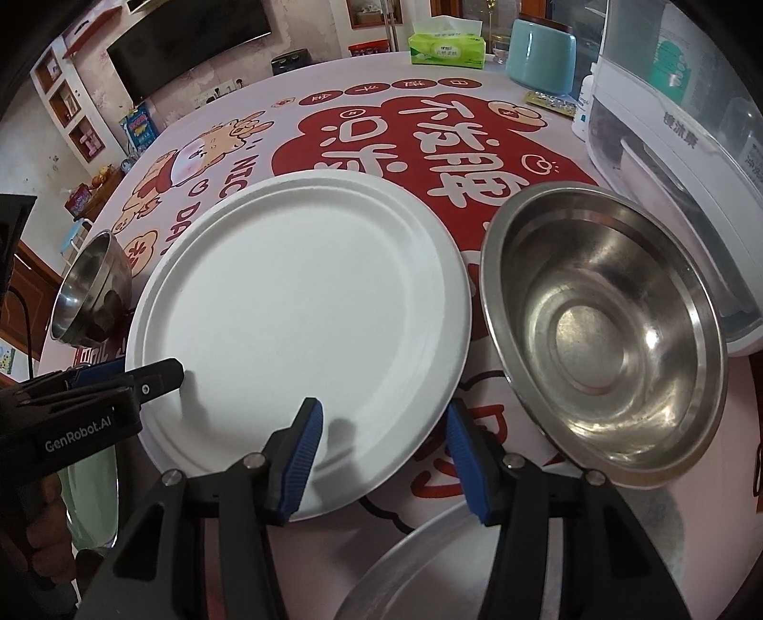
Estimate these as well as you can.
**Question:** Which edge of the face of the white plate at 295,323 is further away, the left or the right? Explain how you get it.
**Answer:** Normal (right, down, forward): (-0.12, -0.45, -0.88)
Result: left

